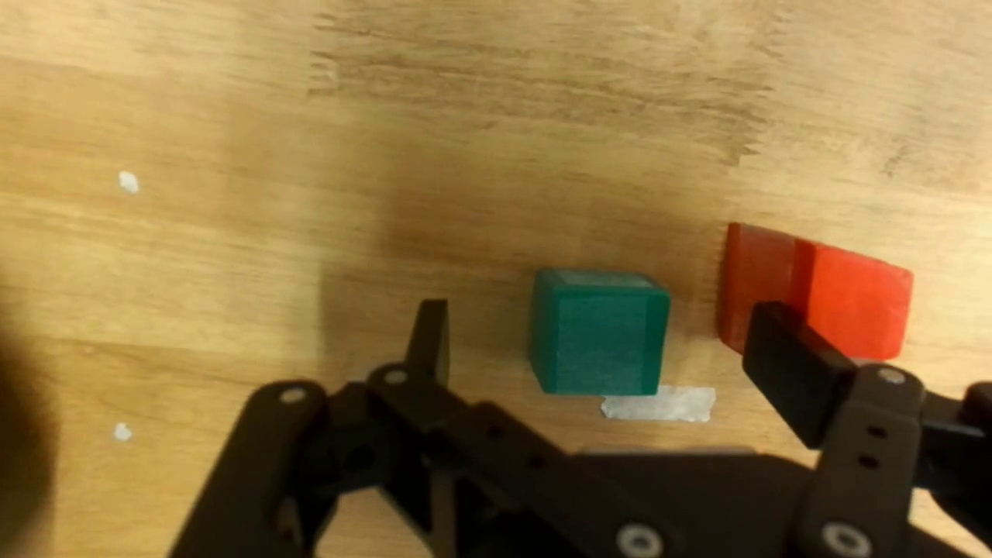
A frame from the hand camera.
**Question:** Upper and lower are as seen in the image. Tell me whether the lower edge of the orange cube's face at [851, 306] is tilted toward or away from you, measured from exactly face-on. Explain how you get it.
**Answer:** Normal (right, down, forward): (0.11, 0.21, -0.97)
Result: Away from me.

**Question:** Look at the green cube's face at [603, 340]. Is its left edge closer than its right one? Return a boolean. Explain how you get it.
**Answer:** Normal (right, down, forward): (0.08, 0.24, -0.97)
Result: True

